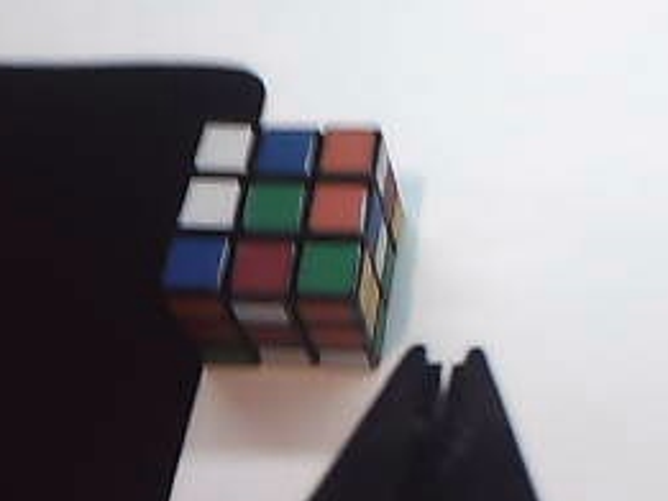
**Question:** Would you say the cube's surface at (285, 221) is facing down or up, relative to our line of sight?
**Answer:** up

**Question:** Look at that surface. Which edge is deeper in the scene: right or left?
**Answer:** left

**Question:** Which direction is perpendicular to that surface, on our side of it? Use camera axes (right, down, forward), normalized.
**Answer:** (-0.16, -0.43, -0.89)

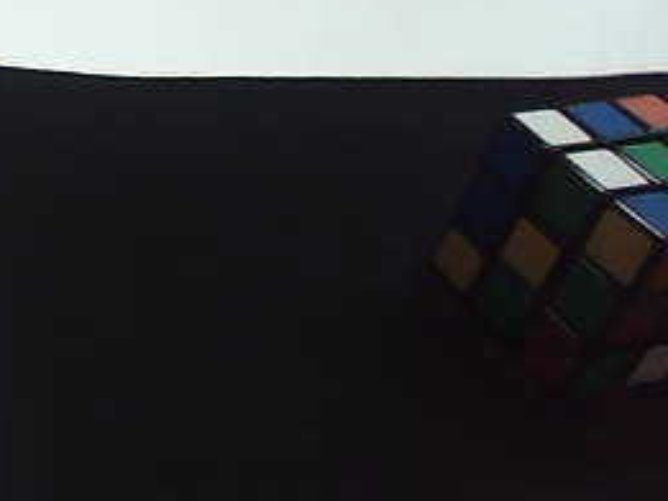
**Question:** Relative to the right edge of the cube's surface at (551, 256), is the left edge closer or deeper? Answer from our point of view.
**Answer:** deeper

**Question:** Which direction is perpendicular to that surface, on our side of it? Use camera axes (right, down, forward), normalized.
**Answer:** (-0.77, 0.14, -0.63)

